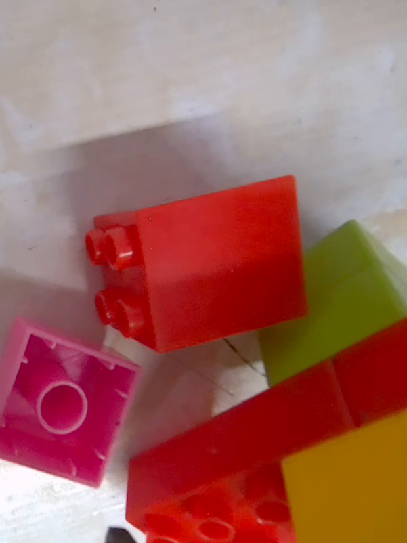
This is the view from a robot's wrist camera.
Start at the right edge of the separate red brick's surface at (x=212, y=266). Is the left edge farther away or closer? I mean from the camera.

closer

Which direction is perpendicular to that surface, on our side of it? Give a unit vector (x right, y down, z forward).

x=0.51, y=0.08, z=-0.86

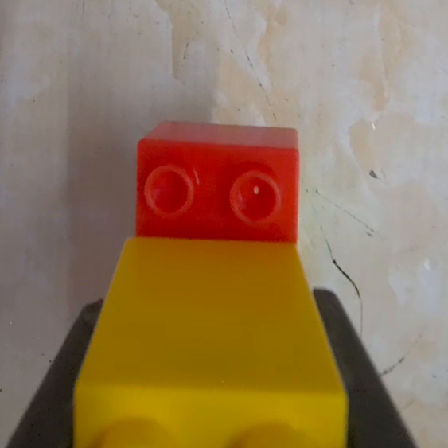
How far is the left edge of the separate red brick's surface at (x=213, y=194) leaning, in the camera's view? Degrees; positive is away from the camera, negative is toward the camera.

2

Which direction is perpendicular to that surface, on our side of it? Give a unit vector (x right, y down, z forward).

x=-0.01, y=0.32, z=-0.95

